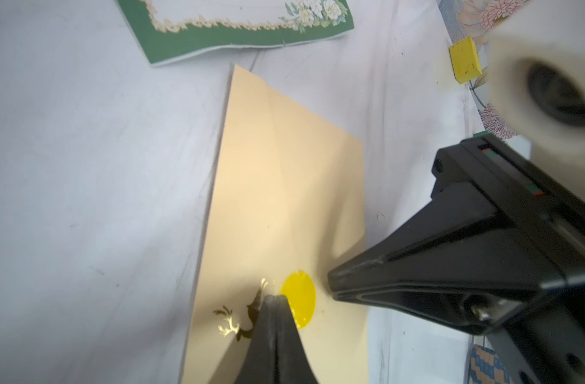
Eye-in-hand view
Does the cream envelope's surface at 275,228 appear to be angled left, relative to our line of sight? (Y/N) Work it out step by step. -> Normal (right, down, forward): x=0.63, y=-0.15, z=-0.76
Result: N
